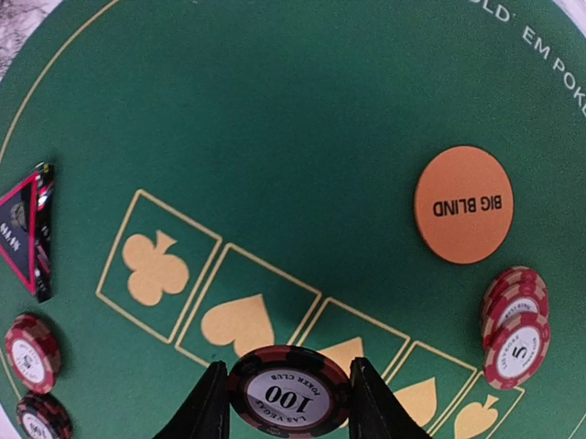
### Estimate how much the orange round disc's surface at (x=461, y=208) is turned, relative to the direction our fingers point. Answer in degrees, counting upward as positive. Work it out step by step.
Normal (right, down, forward): x=-0.01, y=0.03, z=-1.00
Fingers: x=-0.03, y=-0.44, z=0.90
Result: 25

